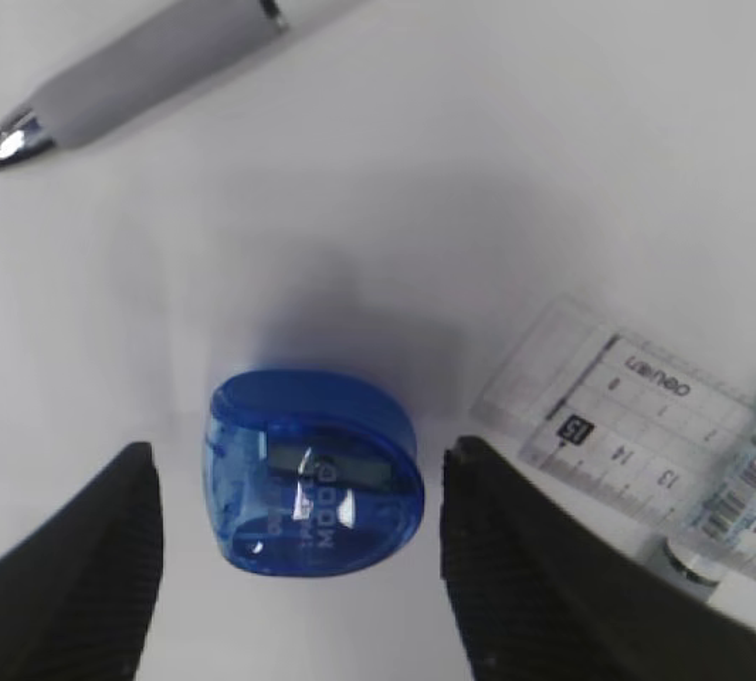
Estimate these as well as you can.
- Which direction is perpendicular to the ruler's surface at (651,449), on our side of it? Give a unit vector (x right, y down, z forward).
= (0.06, 0.42, -0.91)
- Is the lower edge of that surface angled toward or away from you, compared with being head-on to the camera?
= Away
